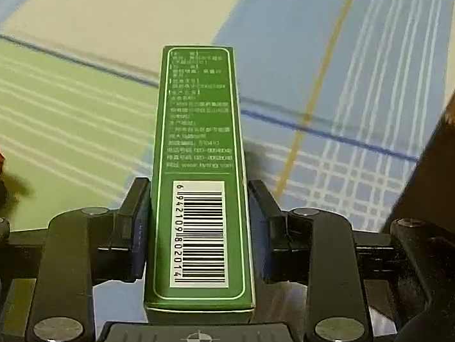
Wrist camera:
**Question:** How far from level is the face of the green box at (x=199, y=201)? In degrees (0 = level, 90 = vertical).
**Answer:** 6°

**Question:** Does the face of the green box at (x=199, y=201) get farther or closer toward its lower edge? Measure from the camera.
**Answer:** closer

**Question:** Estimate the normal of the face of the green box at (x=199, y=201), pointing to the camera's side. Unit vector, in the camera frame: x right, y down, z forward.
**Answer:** [0.02, -0.62, -0.79]

